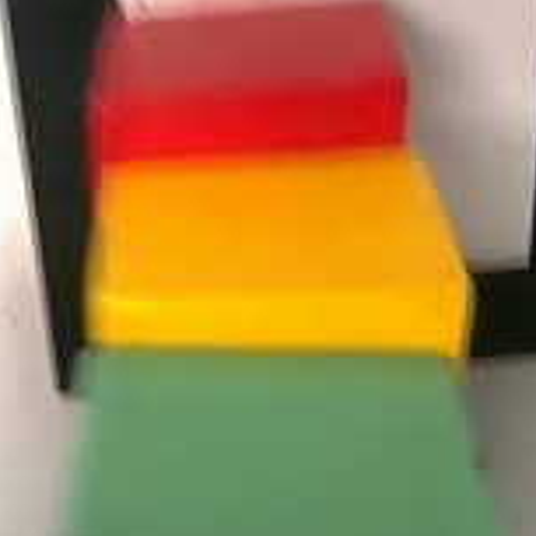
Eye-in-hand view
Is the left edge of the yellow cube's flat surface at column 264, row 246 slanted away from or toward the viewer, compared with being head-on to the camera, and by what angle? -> toward by 3 degrees
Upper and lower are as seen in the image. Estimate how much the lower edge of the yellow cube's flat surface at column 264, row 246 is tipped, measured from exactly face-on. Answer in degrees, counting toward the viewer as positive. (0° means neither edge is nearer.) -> 64
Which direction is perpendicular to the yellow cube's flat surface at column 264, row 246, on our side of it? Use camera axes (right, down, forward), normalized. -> (0.02, -0.90, -0.45)
